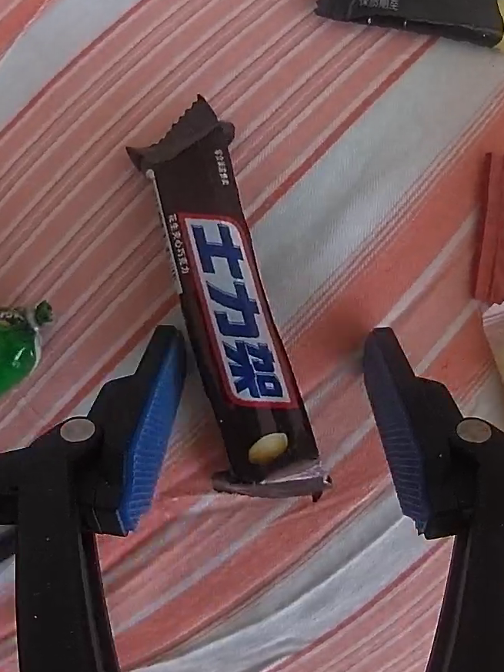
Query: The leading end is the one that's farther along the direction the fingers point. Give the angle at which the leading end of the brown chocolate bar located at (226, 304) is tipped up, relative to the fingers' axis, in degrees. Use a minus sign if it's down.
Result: 60
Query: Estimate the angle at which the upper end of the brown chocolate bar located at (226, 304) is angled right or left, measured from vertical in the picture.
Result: left by 16°
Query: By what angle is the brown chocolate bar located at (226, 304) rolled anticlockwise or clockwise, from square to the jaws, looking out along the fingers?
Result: anticlockwise by 19°
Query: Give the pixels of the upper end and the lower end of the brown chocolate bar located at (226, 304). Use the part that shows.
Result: (173, 102) and (287, 503)
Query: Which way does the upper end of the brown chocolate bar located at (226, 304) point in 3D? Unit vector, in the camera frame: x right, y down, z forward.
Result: x=-0.28, y=-0.96, z=0.02
